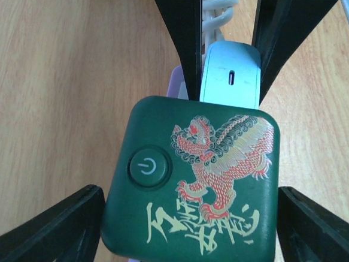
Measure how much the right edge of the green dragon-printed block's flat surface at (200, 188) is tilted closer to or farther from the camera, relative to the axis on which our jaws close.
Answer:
1 deg closer to the camera
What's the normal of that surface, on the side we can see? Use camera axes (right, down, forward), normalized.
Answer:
[-0.08, -0.26, -0.96]
